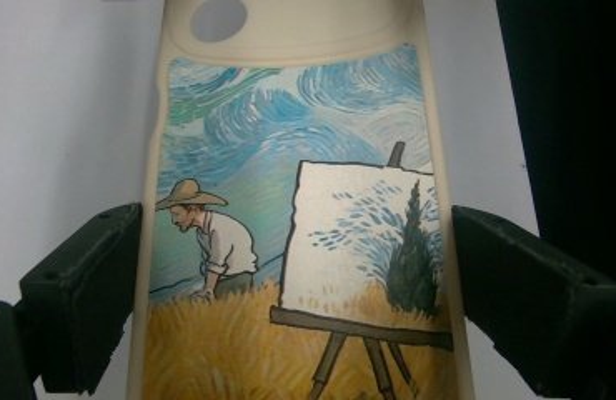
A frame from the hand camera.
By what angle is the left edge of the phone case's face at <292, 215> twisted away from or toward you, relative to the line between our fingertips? Away from me by 3 degrees.
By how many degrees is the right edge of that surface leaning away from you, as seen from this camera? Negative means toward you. 1
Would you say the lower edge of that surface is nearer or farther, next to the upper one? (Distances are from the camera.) Nearer.
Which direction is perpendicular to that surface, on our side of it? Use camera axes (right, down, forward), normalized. [0.07, -0.28, -0.96]
